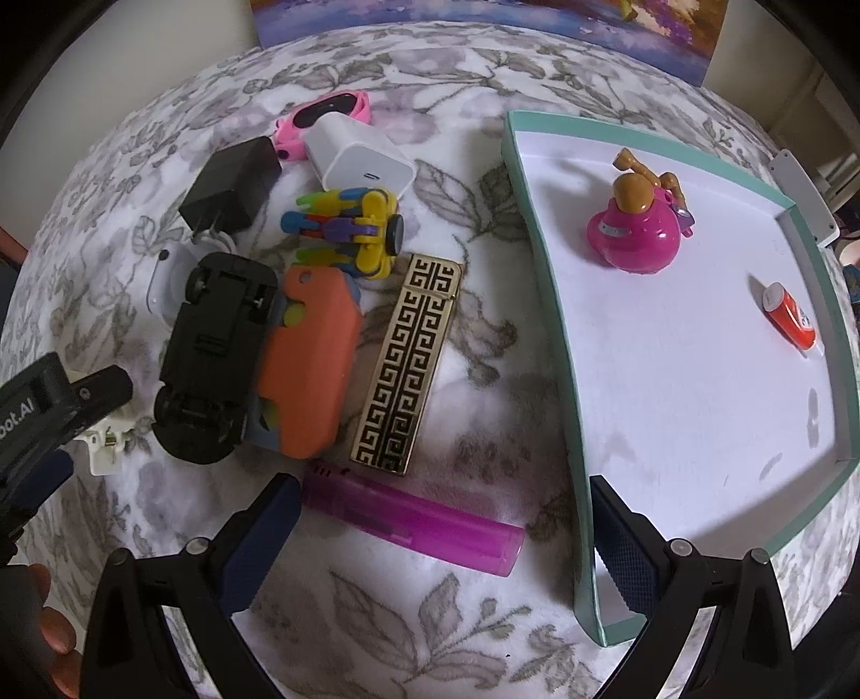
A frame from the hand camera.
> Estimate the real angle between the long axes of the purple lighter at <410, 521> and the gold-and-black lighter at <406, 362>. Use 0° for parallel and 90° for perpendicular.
86 deg
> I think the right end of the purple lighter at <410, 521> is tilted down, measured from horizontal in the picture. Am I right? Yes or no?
yes
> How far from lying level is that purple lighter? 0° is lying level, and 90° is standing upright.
3 deg
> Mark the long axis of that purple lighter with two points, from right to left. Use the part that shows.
<520, 556> and <304, 475>
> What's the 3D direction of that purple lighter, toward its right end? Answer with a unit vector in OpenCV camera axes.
(0.94, 0.29, -0.19)
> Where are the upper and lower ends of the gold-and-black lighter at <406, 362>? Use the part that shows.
<440, 256> and <376, 469>
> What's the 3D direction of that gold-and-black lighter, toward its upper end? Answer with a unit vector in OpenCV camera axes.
(0.27, -0.93, 0.26)
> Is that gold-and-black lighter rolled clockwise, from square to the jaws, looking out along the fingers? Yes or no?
yes
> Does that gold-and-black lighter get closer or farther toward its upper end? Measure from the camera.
farther
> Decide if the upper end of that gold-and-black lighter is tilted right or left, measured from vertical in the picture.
right
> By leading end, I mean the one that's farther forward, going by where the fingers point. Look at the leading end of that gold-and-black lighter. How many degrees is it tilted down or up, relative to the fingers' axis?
up by 64 deg
